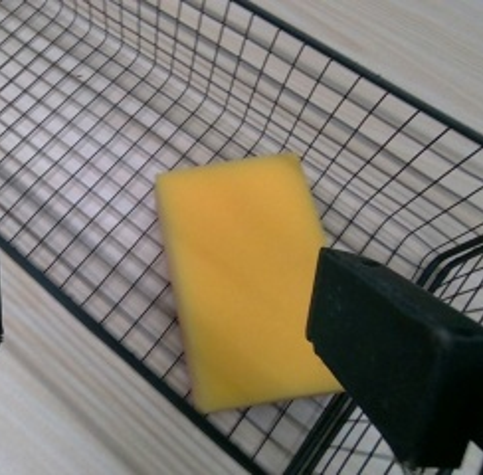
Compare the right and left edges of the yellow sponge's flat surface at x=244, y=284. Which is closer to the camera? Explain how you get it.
Normal (right, down, forward): (0.21, -0.34, -0.92)
Result: Left

